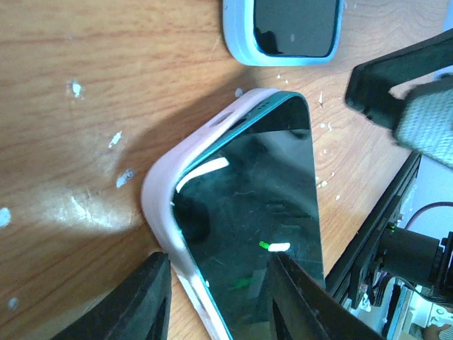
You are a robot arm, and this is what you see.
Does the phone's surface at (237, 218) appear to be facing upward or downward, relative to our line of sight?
Down
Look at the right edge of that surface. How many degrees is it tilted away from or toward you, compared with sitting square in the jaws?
Away by 41°
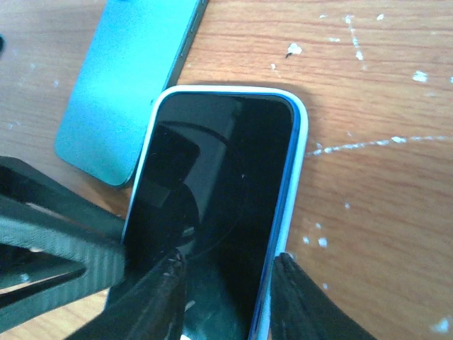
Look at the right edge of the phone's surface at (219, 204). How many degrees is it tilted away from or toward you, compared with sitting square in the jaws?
Toward by 23°
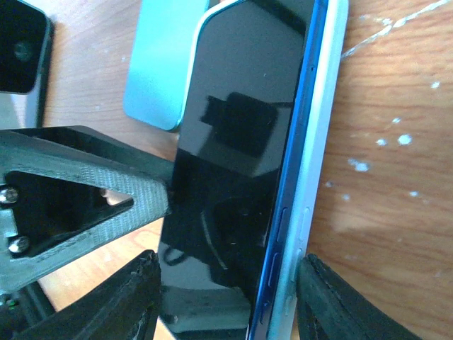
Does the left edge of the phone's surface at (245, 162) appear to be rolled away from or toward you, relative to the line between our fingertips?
Away
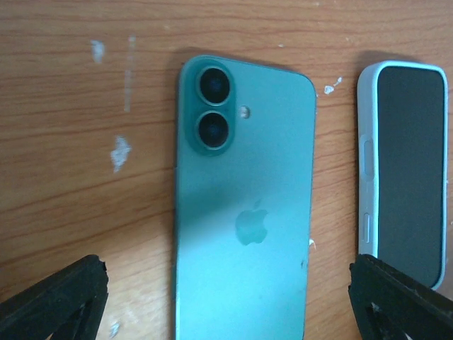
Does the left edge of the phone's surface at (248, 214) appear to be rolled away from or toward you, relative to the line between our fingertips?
Toward
